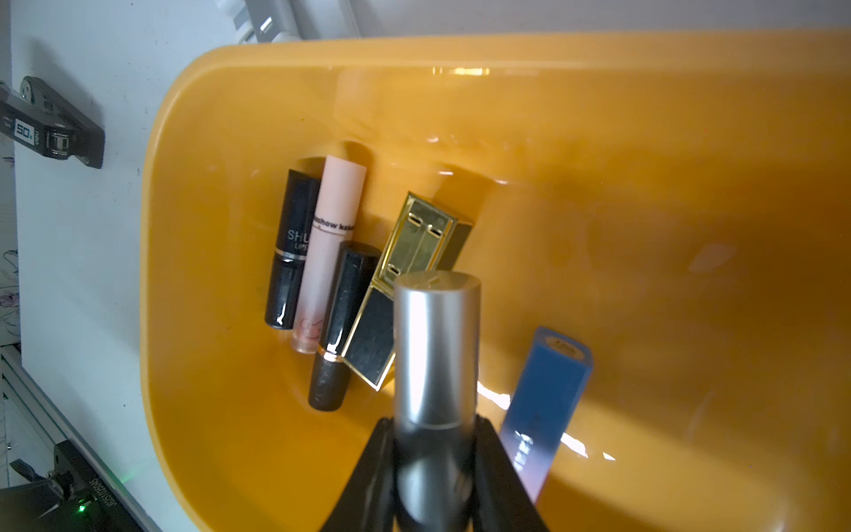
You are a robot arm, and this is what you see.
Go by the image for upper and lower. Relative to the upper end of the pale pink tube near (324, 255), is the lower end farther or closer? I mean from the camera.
Farther
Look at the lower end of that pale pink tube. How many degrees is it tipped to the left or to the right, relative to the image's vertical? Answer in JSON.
{"direction": "left", "degrees": 15}
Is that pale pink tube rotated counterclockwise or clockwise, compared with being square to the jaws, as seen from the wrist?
CW
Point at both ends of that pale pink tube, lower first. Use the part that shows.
(298, 352) and (349, 161)
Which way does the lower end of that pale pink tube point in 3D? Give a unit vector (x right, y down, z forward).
(-0.34, 0.91, 0.23)
